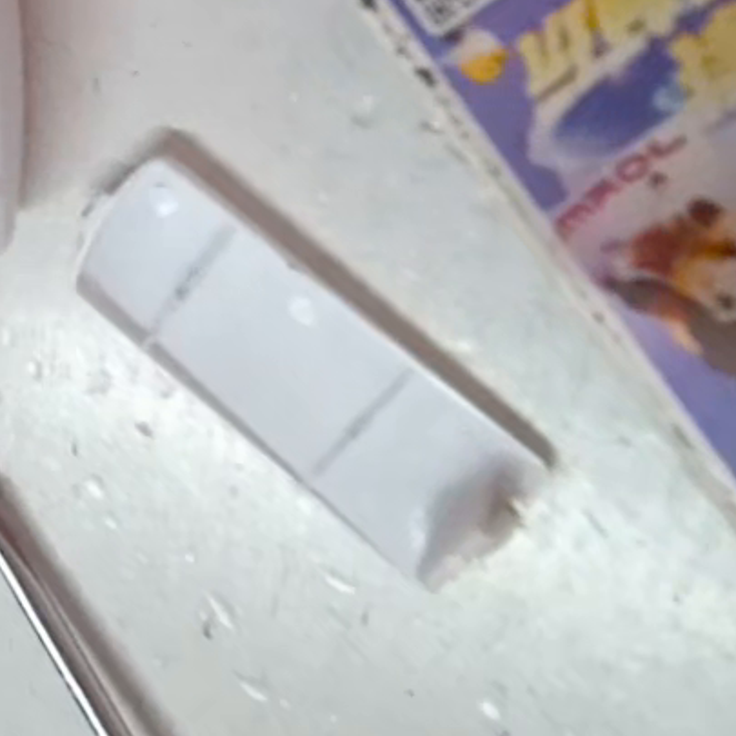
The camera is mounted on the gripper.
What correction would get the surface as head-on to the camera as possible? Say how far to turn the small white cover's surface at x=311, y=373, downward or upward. turn it up by 26 degrees
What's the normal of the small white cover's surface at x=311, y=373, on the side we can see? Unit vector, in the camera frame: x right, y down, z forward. (-0.27, 0.41, -0.87)
